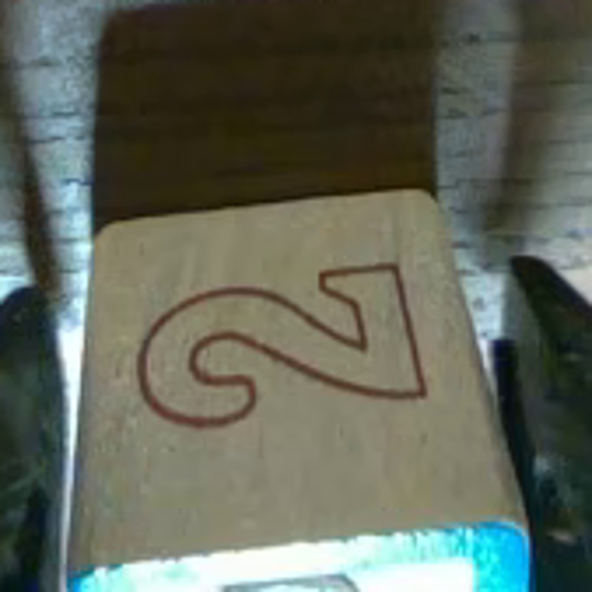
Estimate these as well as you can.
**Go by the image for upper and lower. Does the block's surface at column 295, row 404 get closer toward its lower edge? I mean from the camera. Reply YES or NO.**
YES

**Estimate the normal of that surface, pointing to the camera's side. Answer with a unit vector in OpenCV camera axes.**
x=-0.03, y=-0.62, z=-0.79

